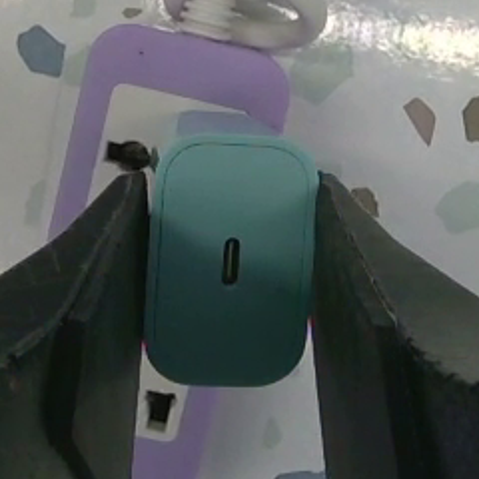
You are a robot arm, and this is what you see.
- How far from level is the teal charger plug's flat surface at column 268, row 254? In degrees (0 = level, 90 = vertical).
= 5°
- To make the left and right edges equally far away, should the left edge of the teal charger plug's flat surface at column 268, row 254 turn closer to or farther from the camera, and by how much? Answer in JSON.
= {"turn": "farther", "degrees": 8}
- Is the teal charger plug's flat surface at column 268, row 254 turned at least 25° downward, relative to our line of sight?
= no
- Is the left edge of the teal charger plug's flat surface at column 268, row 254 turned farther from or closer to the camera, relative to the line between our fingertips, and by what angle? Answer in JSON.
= {"direction": "closer", "degrees": 6}
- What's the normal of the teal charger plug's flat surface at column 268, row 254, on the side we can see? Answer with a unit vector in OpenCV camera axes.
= x=0.10, y=0.23, z=-0.97
